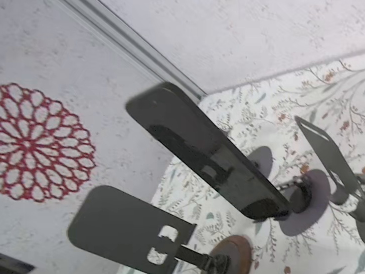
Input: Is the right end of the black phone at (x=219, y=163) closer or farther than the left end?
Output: Farther.
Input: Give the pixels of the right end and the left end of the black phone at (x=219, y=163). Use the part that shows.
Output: (x=280, y=222) and (x=141, y=88)
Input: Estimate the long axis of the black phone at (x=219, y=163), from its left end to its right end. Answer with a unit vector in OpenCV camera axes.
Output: [0.69, 0.68, 0.24]
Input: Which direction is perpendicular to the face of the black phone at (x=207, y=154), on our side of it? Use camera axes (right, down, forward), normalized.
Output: [-0.51, 0.70, -0.51]
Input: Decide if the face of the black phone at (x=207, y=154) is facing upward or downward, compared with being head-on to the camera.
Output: Downward.
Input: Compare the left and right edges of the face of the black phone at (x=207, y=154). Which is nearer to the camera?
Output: The right edge.
